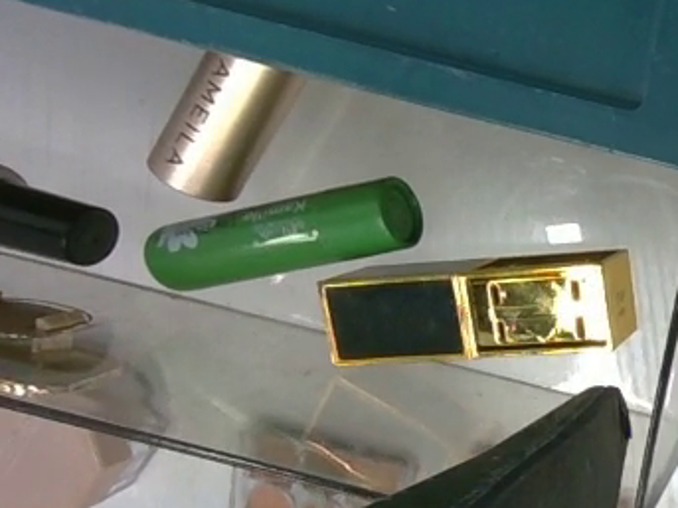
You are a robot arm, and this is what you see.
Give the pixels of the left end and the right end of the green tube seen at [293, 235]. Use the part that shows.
[148, 266] and [419, 208]
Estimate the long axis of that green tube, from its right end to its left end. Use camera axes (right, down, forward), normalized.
[-0.80, 0.20, 0.56]
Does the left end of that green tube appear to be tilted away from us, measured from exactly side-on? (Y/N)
Y
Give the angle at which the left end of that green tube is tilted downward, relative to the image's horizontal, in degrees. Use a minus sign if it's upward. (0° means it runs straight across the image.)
12
